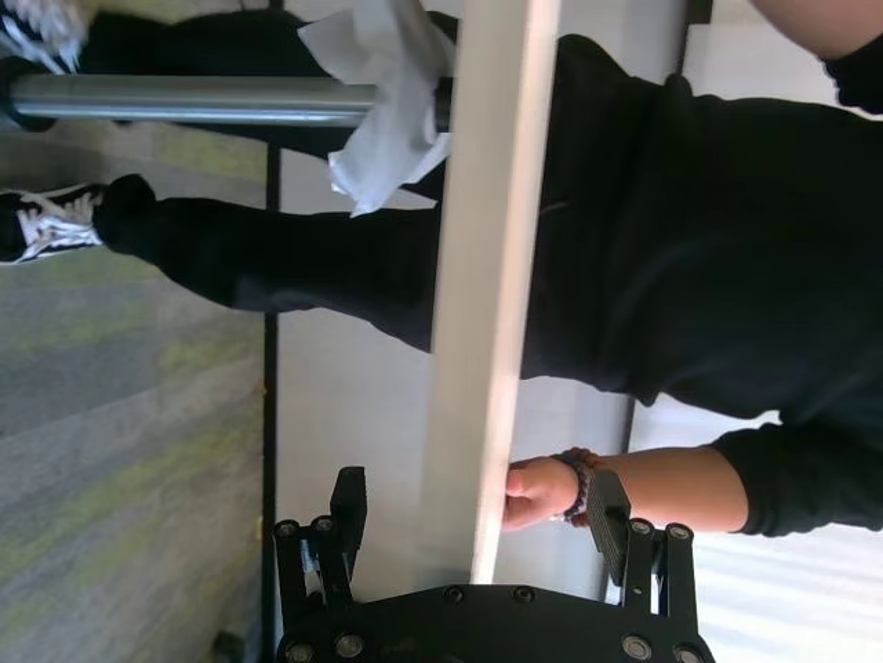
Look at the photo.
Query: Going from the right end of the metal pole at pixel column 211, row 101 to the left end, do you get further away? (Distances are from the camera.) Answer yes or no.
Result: Yes.
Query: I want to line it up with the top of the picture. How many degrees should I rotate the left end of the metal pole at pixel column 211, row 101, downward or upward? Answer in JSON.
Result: {"turn": "down", "degrees": 2}
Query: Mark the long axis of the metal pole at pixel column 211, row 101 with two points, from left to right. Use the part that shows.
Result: column 8, row 94 and column 374, row 105
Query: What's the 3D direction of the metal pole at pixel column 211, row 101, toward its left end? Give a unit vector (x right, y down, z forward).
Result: x=-0.97, y=-0.13, z=0.23
